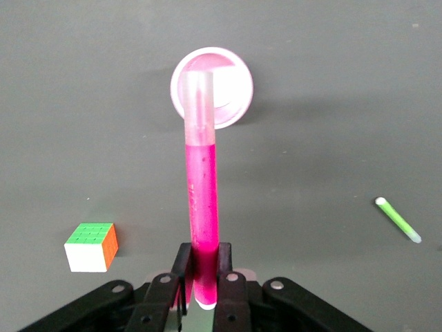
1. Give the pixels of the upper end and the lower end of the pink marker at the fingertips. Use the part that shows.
(x=198, y=71) and (x=207, y=309)
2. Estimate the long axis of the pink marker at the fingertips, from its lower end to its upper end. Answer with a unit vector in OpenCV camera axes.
[-0.02, -0.98, -0.18]
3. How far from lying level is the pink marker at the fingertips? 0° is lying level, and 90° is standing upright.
13 degrees.
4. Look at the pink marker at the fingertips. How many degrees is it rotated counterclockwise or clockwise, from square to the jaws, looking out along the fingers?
0 degrees.
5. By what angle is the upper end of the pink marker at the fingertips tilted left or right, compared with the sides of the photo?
2 degrees left.
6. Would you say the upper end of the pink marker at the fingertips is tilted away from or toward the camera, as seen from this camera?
Toward the camera.
